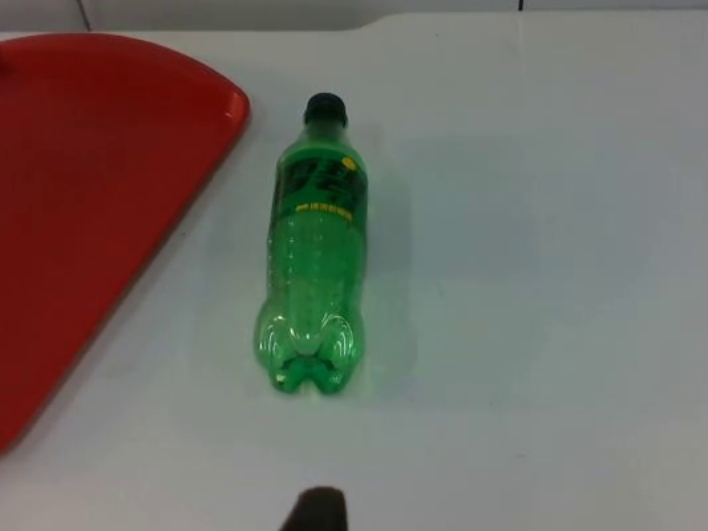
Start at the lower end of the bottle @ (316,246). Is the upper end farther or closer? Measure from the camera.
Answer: Farther
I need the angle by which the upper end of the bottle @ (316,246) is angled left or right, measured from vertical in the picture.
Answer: 3 deg right
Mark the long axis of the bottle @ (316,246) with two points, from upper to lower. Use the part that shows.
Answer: (324,93) and (308,393)
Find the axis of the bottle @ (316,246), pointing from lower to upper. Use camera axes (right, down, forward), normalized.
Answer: (0.02, -0.79, 0.61)
